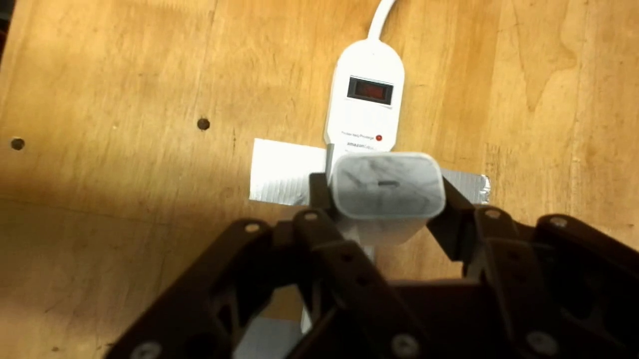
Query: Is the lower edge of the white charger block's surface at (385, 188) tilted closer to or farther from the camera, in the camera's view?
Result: Closer to the camera
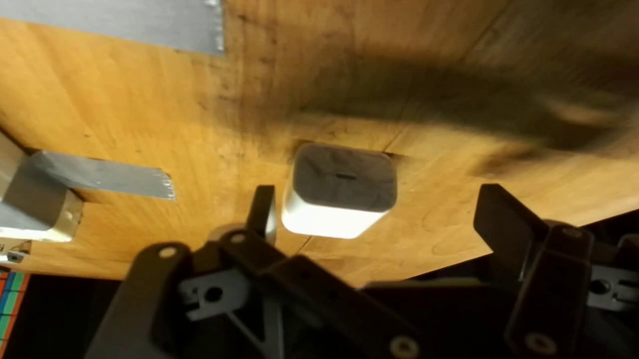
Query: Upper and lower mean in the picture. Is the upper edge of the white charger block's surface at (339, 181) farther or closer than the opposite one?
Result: Farther
